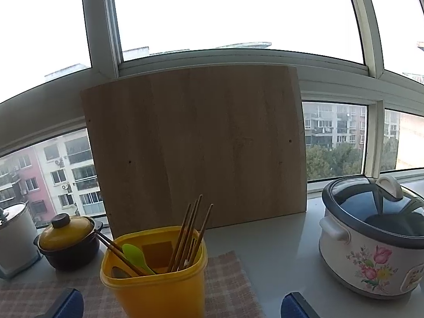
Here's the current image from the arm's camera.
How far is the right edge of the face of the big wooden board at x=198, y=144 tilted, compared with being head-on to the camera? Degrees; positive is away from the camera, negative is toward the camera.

8

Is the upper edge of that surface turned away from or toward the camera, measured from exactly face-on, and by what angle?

toward by 3 deg

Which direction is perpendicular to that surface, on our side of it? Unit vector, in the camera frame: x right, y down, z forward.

[0.19, 0.12, -0.97]

